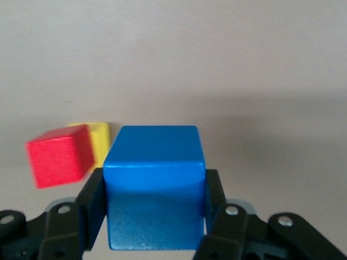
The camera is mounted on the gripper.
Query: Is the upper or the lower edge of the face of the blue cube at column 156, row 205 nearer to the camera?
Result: The upper edge.
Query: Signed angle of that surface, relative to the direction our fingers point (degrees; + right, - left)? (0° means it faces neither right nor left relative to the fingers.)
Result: 1
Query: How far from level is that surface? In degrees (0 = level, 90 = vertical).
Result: 4 degrees.
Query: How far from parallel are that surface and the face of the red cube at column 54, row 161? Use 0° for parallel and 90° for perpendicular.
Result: 4 degrees.
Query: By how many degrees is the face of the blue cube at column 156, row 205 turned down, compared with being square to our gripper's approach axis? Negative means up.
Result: 1
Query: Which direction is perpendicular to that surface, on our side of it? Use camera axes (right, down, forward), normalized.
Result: [0.01, 0.31, -0.95]
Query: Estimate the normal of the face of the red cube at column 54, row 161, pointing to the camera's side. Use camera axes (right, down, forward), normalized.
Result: [-0.03, 0.25, -0.97]
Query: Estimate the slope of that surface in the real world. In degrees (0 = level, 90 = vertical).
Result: 1 degree.
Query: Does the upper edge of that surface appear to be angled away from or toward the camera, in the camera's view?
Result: Toward the camera.
